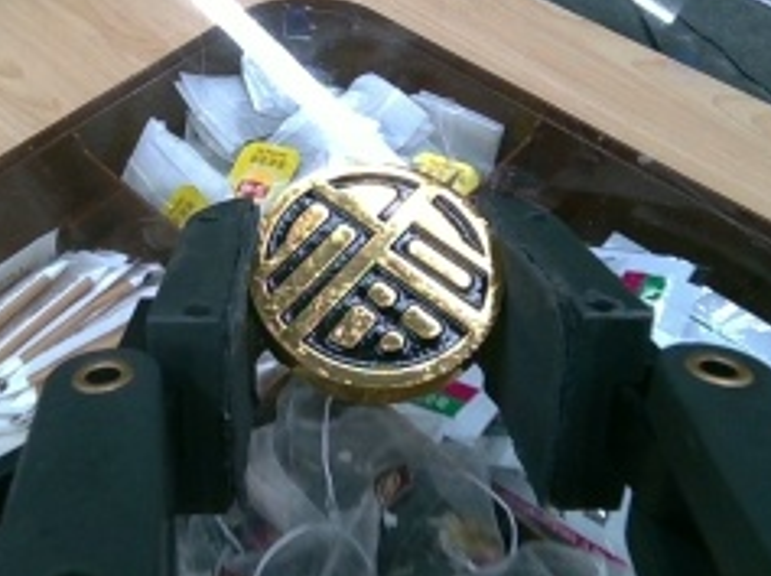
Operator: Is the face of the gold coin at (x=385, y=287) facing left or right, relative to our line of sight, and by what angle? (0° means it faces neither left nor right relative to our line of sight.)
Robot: 1° right
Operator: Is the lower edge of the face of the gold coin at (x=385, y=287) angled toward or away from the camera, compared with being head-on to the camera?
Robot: toward
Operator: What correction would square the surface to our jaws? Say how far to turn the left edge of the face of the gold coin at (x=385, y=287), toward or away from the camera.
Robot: turn it 5° toward the camera
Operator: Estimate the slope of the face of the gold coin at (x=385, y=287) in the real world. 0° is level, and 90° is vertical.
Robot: 11°
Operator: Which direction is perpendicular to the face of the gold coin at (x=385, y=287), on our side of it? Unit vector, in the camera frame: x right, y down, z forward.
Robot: (0.02, -0.38, -0.92)
